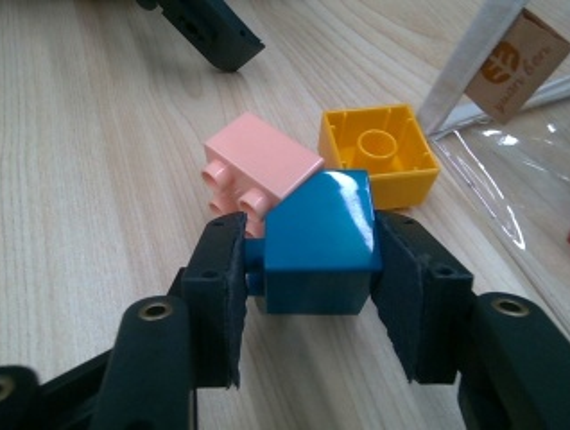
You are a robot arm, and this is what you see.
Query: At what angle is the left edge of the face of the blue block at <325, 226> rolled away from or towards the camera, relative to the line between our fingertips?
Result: 0°
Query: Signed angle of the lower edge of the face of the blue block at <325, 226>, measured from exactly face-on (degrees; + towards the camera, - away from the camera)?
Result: 30
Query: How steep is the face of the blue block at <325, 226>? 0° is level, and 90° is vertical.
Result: 2°
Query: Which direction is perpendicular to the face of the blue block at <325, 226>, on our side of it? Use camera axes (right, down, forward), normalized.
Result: x=0.03, y=-0.52, z=-0.85
